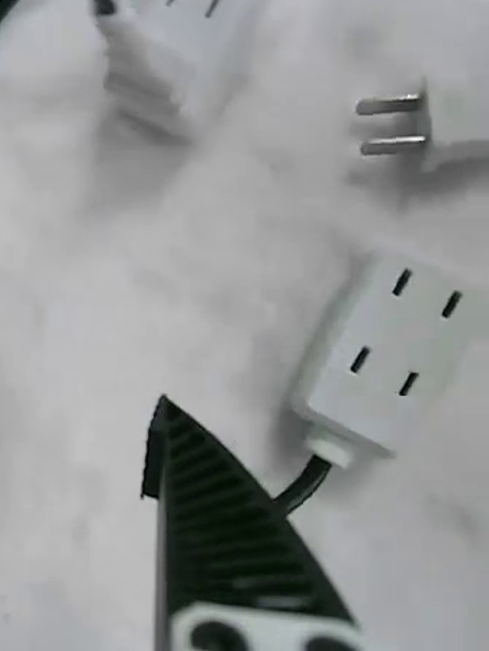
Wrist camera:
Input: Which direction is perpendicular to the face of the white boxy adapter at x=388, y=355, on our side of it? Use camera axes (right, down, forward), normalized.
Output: (0.12, -0.05, -0.99)
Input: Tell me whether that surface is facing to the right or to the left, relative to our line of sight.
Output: To the right
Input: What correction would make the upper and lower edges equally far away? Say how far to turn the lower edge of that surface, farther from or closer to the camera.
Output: Turn it 1° farther from the camera
